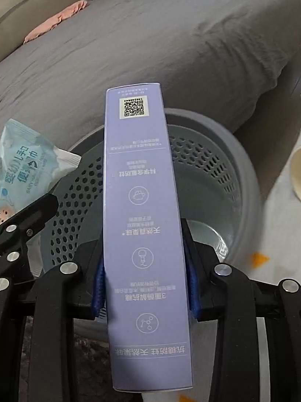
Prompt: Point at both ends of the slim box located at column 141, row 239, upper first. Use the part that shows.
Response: column 133, row 84 and column 151, row 391

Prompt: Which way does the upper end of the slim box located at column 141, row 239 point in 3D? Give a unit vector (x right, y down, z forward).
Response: (-0.07, -0.94, 0.33)

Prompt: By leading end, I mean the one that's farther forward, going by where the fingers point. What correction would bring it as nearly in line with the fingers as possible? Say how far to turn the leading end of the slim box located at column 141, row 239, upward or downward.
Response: turn it 49 degrees down

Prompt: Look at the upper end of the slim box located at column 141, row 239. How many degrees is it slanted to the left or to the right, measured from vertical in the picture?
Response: 3 degrees left

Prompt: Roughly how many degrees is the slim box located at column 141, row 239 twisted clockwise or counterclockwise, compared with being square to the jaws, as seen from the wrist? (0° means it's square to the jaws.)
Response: 5 degrees CCW

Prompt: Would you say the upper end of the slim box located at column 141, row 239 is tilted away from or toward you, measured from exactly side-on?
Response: away

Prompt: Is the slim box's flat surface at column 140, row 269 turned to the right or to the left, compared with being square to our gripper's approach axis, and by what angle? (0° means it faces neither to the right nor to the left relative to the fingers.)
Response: 4 degrees left

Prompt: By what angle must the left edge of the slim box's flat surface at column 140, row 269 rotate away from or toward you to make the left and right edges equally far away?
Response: turn it 4 degrees toward me

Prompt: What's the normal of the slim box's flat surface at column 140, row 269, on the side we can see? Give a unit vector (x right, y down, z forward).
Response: (-0.03, -0.34, -0.94)

